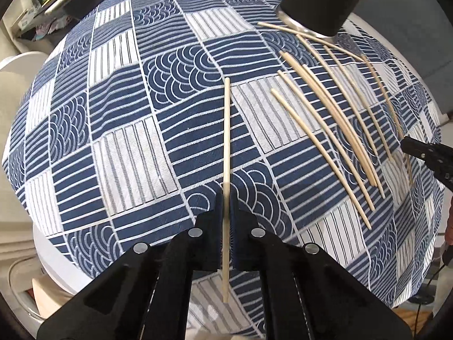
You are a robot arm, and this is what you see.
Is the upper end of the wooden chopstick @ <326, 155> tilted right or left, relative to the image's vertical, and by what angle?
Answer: 35 degrees left
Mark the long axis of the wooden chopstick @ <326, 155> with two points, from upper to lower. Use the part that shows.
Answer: <270, 89> and <369, 229>
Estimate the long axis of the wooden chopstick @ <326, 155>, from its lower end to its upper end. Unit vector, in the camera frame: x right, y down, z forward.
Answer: x=-0.62, y=-0.78, z=0.06
